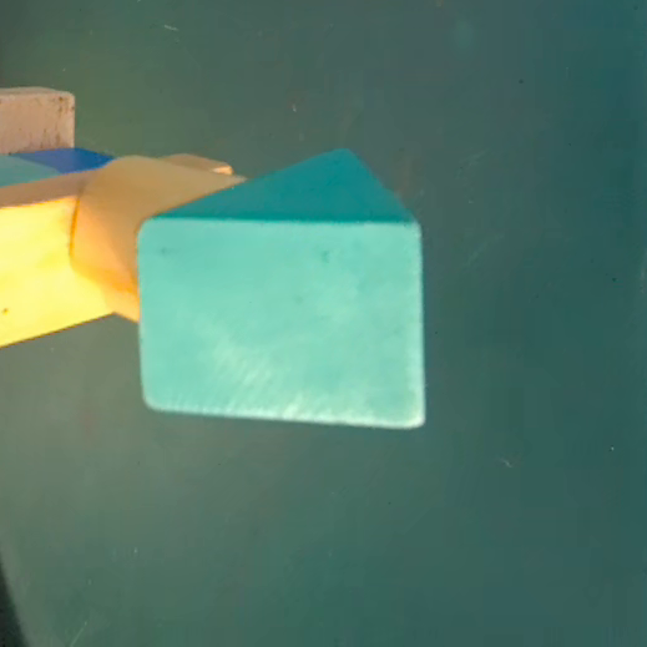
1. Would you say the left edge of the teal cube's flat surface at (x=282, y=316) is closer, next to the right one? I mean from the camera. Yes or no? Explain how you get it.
Normal (right, down, forward): (0.20, 0.30, -0.93)
Result: Yes
